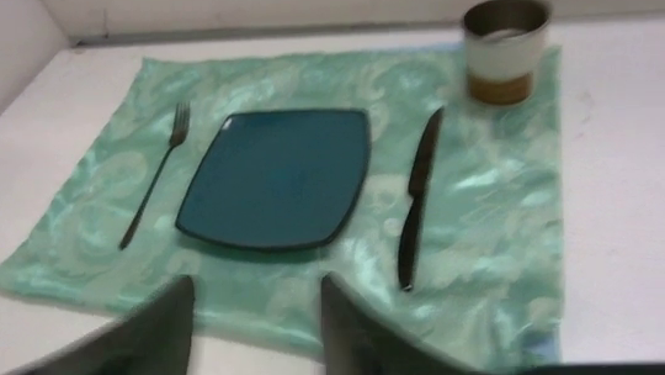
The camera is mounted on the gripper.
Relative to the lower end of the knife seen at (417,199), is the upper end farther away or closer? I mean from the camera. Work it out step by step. Ends: upper (432,106); lower (401,289)
Axis, lower to upper (right, down, forward): (0.22, -0.76, 0.61)
Result: Farther away.
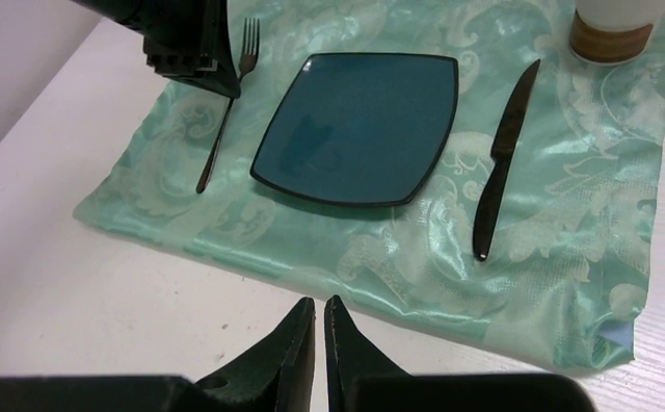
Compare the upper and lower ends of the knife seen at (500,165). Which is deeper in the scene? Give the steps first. Ends: lower (474,259); upper (529,58)
Axis, upper to lower (right, down, forward): (-0.36, 0.84, -0.40)
Result: The upper end.
